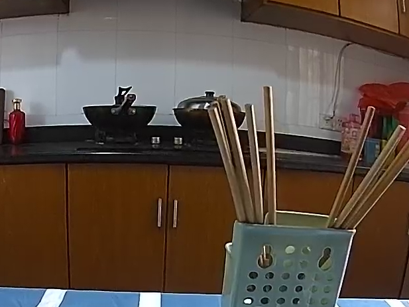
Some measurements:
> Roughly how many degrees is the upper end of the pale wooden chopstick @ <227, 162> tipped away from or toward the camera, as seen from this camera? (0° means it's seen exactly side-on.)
28° toward the camera
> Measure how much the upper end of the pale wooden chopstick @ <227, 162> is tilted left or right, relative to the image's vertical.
15° left
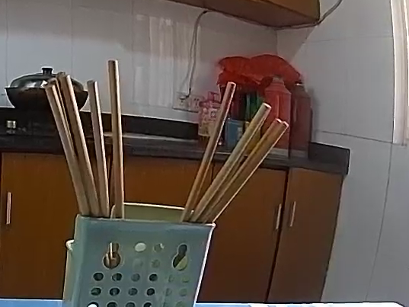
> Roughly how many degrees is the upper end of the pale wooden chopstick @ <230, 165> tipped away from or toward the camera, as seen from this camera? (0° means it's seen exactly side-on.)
15° toward the camera
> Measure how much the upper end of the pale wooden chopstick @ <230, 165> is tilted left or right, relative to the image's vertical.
34° right
